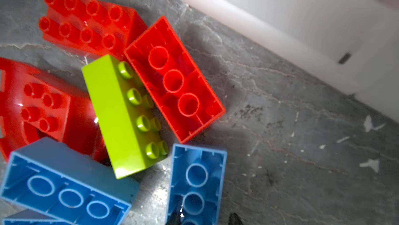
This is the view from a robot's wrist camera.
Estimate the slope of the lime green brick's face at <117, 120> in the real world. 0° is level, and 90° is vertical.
1°.

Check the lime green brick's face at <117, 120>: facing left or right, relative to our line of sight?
Left.

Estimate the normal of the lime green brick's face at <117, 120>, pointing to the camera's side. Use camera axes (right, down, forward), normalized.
[-0.17, -0.08, -0.98]

